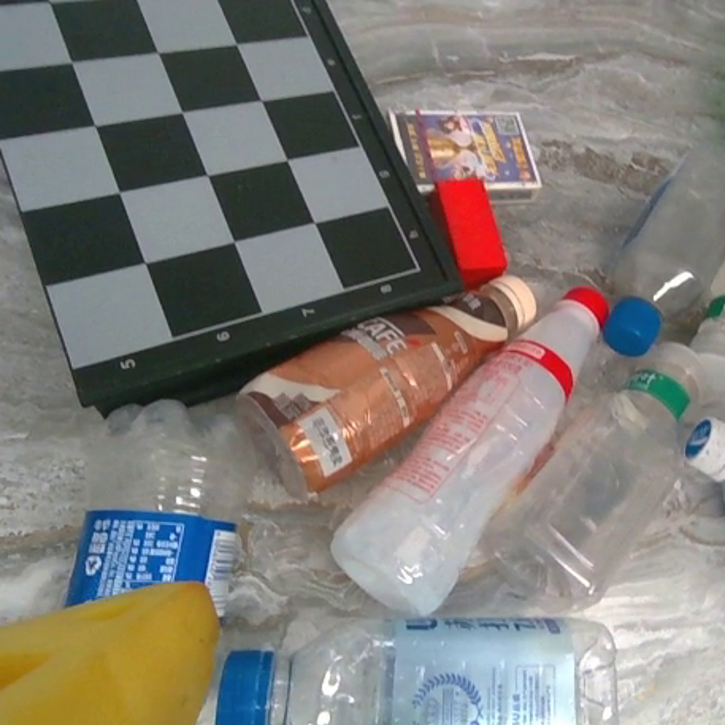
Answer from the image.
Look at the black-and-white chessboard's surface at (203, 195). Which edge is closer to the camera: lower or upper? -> lower
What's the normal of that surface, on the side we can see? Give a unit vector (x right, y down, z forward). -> (0.07, -0.37, -0.93)
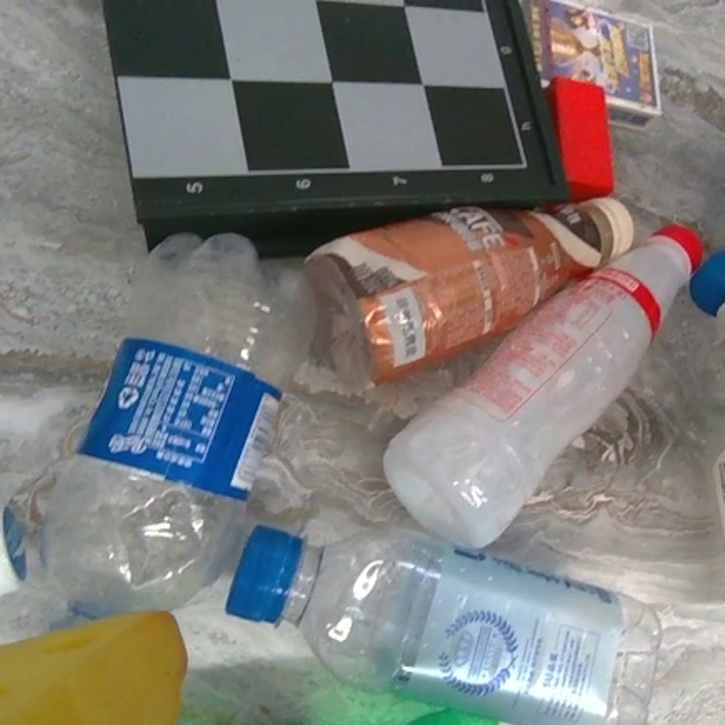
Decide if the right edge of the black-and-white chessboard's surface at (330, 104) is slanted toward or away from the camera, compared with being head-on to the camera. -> away
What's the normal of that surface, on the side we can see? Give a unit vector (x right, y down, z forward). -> (0.17, -0.26, -0.95)
